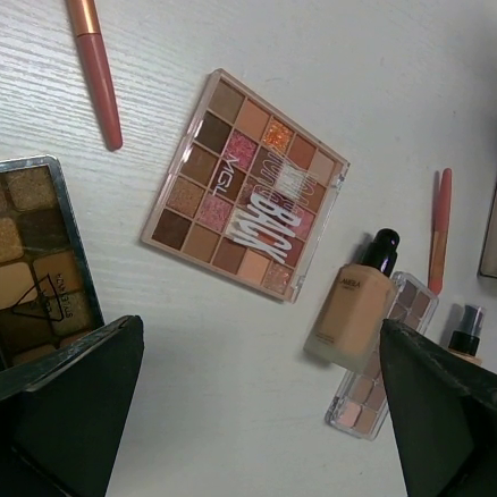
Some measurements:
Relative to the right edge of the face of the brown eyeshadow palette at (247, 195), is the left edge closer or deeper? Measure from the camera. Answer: Closer
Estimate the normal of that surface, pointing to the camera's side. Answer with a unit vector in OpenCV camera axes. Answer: x=0.50, y=0.10, z=-0.86
